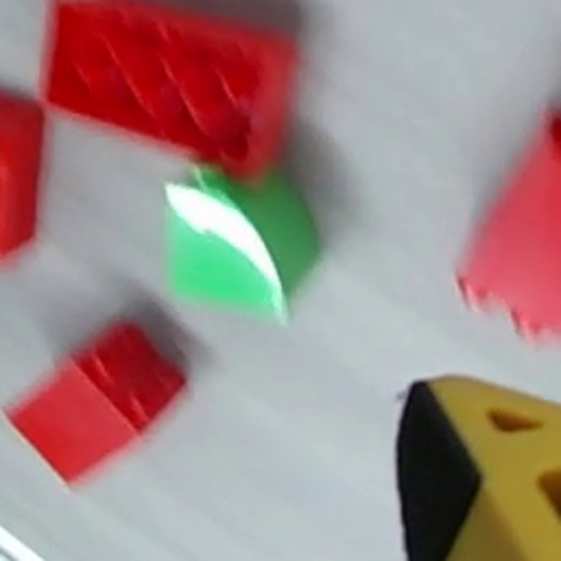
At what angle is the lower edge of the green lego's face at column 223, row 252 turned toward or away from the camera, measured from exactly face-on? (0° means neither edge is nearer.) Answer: away by 23 degrees
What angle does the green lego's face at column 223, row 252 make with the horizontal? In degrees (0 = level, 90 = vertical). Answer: 0 degrees
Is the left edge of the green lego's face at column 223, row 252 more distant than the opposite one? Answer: yes
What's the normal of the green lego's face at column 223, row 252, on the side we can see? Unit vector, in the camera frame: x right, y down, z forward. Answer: (-0.32, 0.40, -0.86)
